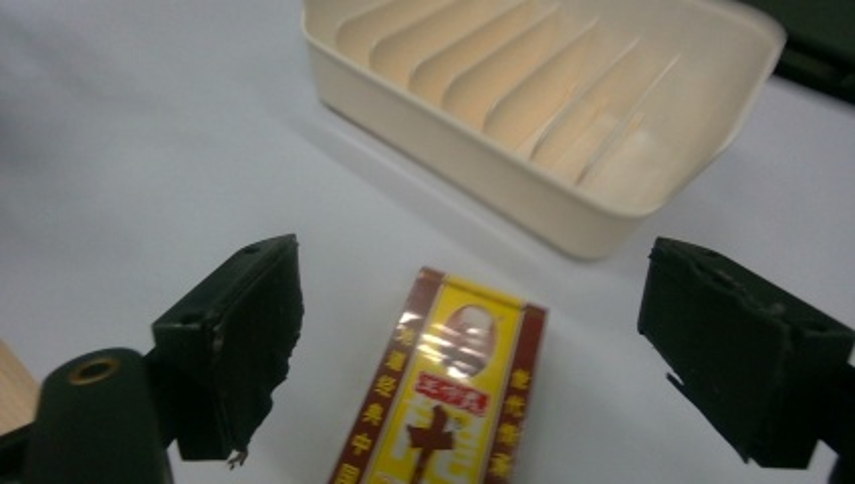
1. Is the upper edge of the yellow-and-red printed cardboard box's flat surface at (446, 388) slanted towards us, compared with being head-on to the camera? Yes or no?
No.
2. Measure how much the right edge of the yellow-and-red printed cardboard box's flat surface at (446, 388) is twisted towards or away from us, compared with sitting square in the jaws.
5° away.
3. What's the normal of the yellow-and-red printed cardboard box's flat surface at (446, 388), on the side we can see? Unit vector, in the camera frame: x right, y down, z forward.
(0.09, -0.60, -0.80)
